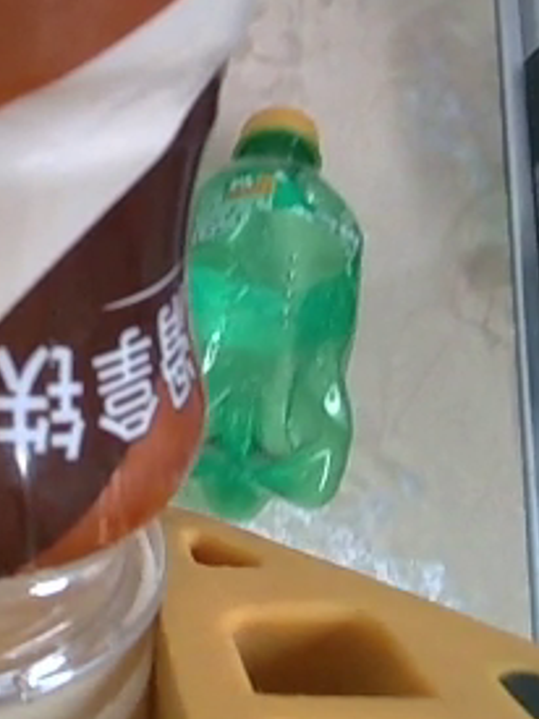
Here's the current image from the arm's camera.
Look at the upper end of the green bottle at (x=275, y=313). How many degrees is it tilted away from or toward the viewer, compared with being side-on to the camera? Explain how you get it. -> Ends: upper (x=272, y=108); lower (x=278, y=526)
Axis, lower to upper (right, down, forward): x=0.01, y=-0.88, z=0.48
Result: away by 32 degrees
